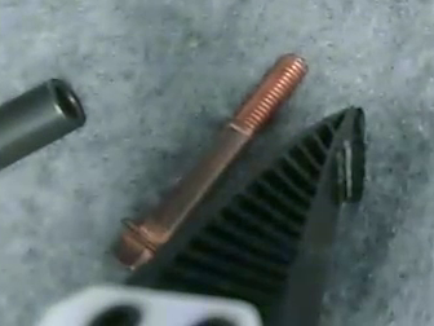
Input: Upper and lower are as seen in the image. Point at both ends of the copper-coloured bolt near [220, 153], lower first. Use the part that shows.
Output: [126, 265] and [301, 58]
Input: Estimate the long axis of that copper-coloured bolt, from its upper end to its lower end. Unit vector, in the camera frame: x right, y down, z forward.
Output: (-0.63, 0.78, -0.04)
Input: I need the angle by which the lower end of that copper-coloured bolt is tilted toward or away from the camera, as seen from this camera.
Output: 3° toward
